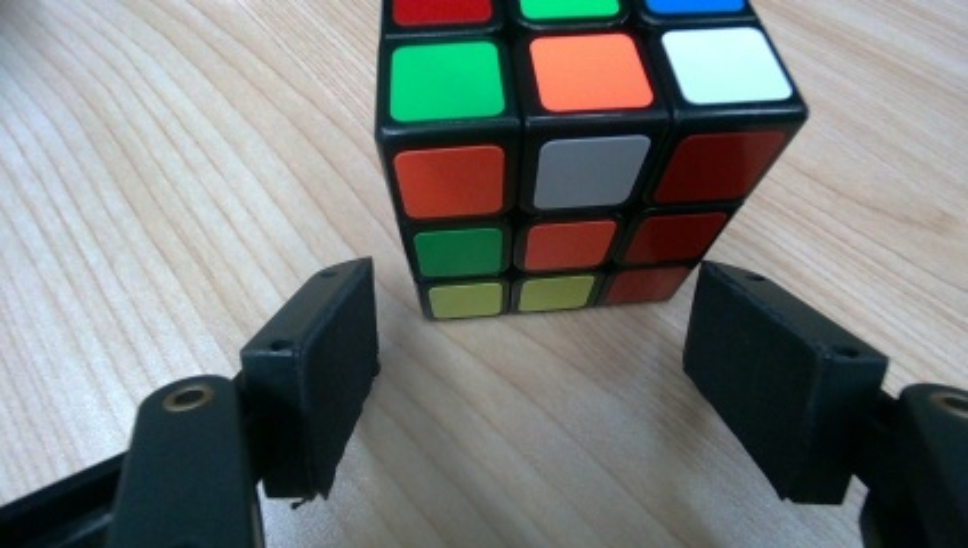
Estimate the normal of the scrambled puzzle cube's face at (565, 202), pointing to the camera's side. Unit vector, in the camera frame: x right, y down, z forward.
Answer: (0.08, 0.86, -0.51)
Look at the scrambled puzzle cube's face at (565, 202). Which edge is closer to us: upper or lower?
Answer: The upper edge
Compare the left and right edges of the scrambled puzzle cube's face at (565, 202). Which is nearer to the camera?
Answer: The left edge
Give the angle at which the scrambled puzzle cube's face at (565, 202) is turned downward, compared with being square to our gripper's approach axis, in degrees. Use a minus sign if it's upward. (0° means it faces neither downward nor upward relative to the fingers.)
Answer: 42
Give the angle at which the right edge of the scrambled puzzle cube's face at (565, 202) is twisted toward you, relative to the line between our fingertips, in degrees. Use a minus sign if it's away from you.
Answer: -5
